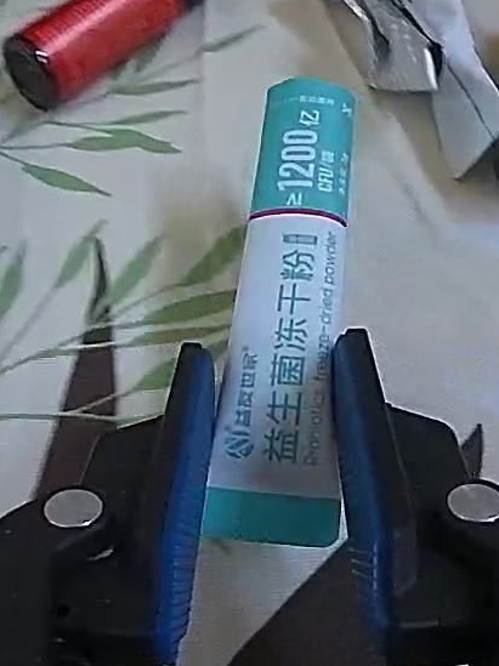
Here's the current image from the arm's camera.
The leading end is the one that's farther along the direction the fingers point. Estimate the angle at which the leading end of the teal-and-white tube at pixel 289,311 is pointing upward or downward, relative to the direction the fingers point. Upward by 44 degrees
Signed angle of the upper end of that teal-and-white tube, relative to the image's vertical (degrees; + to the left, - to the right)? -6
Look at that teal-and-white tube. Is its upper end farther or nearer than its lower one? Farther
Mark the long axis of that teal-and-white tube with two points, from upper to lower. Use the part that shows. 311,79 and 264,542
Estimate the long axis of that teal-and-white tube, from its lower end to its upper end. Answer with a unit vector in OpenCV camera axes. x=0.12, y=-0.94, z=0.32
